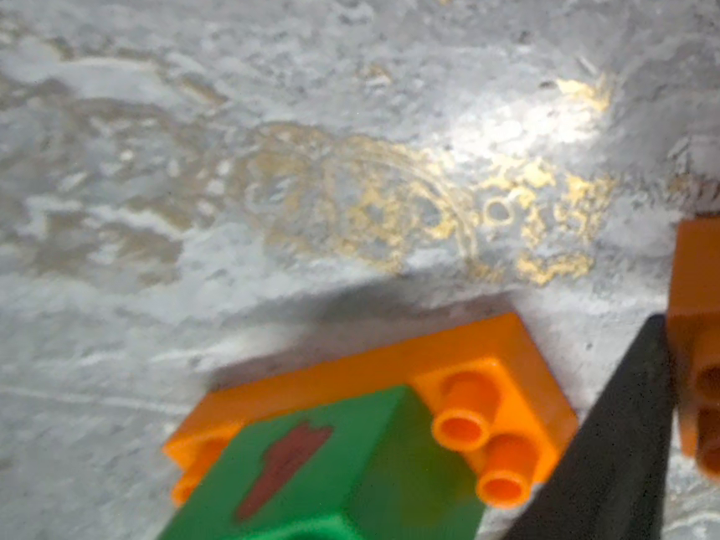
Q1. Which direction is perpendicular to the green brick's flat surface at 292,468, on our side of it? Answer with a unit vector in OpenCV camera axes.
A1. [-0.51, -0.74, -0.45]

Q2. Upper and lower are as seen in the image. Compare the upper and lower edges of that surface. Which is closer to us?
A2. Lower

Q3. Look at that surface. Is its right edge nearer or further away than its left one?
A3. Nearer

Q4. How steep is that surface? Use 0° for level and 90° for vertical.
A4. 89°

